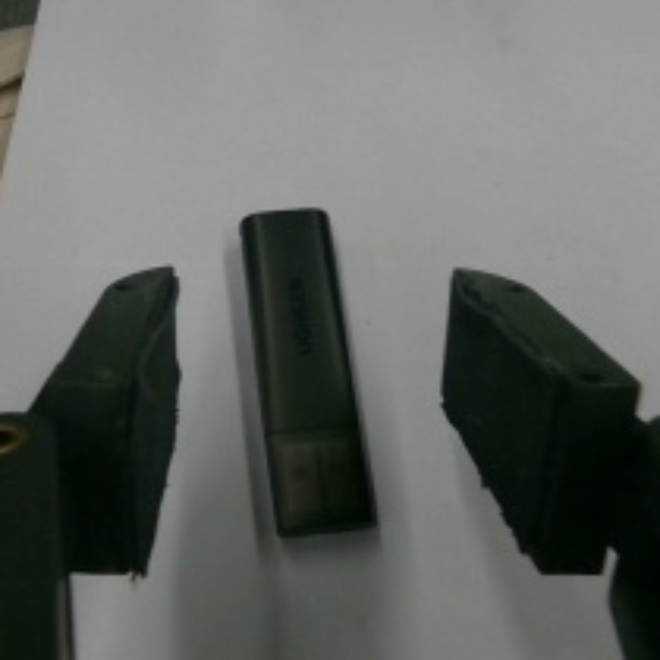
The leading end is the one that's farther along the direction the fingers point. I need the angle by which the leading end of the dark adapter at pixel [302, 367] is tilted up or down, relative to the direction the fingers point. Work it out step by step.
Ends: upper [278, 211]; lower [326, 532]
Axis, lower to upper (right, down, forward): [-0.15, -0.91, 0.38]
Fingers: [-0.10, -0.37, 0.92]
Result: Up by 45 degrees
